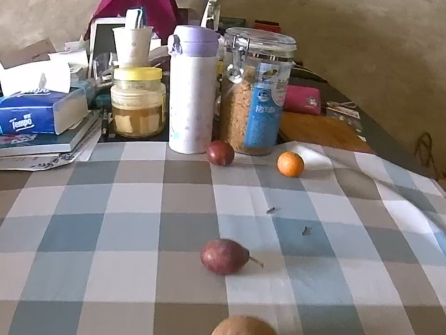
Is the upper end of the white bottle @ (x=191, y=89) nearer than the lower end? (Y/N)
Y
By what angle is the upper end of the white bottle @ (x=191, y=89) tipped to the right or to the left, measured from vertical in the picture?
To the right by 3 deg
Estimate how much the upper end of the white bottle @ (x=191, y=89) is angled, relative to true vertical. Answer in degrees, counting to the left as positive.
0
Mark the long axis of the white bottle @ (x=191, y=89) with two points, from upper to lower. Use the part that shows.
(x=195, y=25) and (x=188, y=153)
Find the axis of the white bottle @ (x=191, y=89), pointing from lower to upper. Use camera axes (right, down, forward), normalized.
(0.11, -0.88, -0.46)
